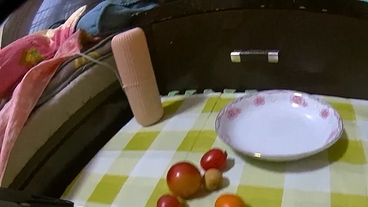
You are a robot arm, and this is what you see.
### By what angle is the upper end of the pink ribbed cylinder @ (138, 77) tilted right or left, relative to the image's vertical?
18 deg left.

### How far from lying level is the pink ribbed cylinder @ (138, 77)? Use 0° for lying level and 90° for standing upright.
88 deg.

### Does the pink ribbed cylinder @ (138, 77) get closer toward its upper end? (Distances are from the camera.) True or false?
True.

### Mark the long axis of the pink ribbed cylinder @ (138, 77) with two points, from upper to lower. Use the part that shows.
(124, 31) and (154, 124)

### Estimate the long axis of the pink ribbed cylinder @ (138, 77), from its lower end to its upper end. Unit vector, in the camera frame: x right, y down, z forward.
x=-0.23, y=-0.87, z=-0.43

